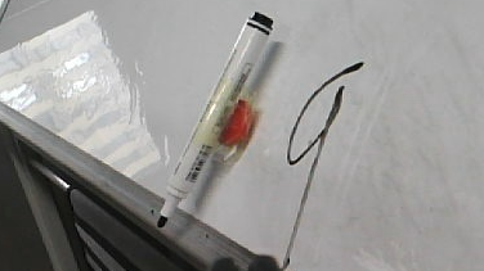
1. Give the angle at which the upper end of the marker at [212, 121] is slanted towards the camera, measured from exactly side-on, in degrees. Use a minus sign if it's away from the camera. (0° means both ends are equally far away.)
6
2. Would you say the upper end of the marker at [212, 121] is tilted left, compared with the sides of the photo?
No
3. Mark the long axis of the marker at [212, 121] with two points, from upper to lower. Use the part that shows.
[263, 15] and [160, 227]
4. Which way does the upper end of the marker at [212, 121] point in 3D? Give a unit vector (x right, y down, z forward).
[0.44, -0.89, -0.11]
